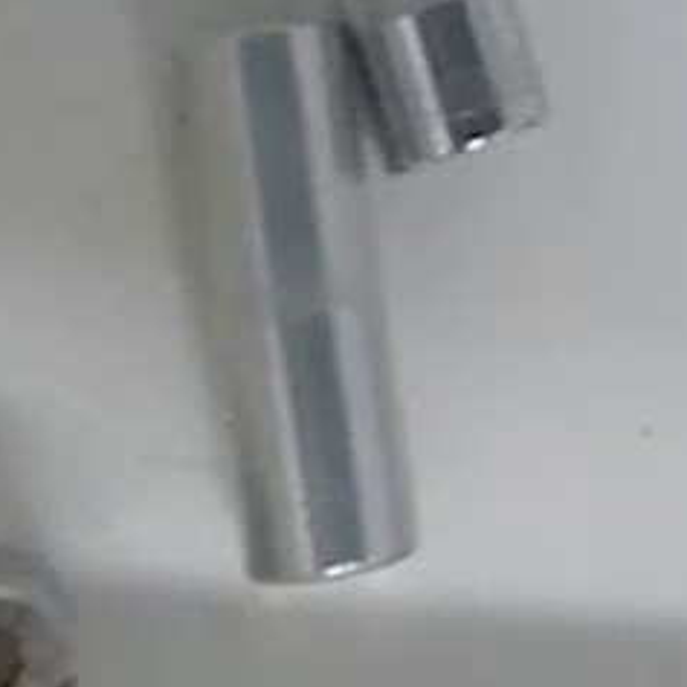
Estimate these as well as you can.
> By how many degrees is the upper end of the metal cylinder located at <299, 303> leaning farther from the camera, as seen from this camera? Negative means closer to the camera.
-3
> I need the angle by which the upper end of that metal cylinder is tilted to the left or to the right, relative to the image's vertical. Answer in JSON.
{"direction": "left", "degrees": 7}
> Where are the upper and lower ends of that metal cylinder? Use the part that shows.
<265, 29> and <333, 579>
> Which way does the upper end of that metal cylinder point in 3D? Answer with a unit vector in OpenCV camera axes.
x=-0.13, y=-0.99, z=-0.08
